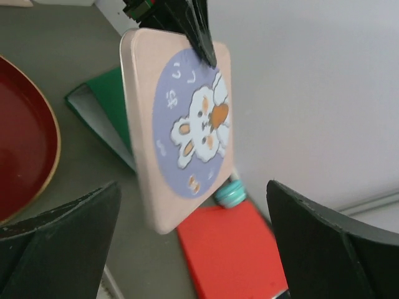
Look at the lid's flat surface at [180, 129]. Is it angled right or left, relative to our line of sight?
Right.
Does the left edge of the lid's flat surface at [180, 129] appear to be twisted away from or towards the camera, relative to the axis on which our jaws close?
Towards.
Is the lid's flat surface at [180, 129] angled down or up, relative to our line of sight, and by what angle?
Down by 4 degrees.
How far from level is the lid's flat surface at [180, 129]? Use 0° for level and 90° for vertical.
33 degrees.
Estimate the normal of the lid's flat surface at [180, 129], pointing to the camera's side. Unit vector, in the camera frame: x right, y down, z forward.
[0.85, 0.09, -0.53]
